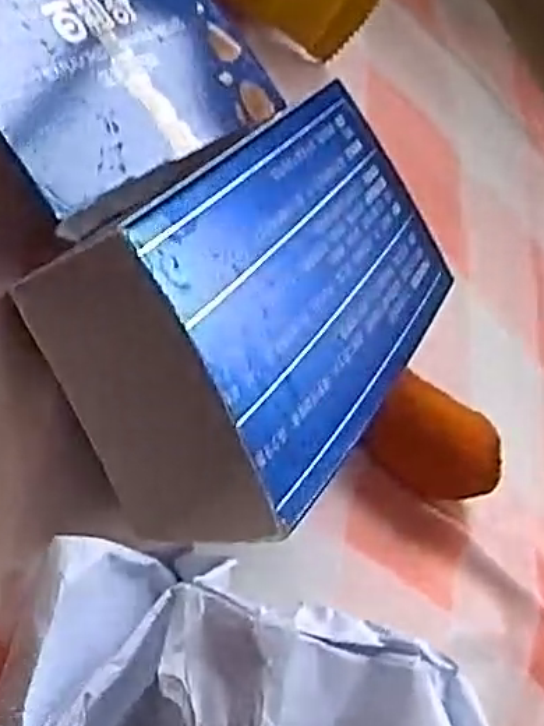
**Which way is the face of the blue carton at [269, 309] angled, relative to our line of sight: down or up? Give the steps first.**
Normal (right, down, forward): x=0.70, y=-0.34, z=-0.63
Result: up

